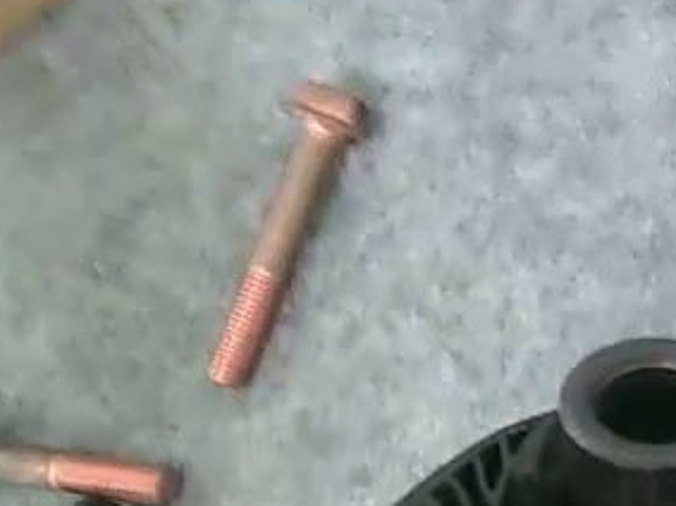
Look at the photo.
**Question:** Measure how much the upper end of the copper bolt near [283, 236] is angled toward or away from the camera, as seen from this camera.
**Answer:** toward by 3°

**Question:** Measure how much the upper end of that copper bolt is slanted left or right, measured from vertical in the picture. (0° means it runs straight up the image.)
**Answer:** right by 21°

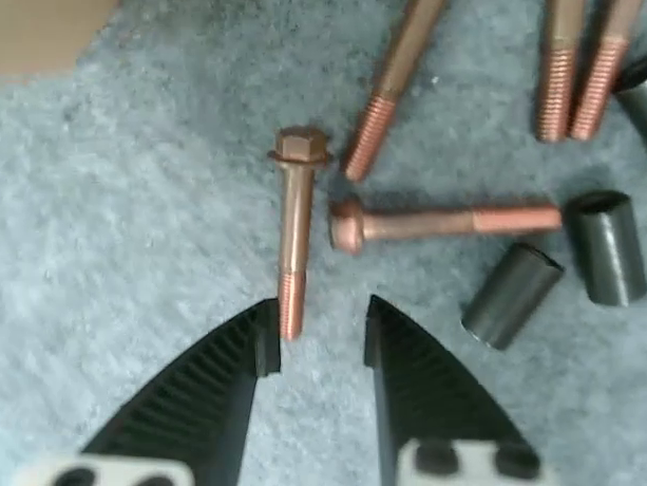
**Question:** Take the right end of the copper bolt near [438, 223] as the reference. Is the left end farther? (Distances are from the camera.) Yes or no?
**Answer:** no

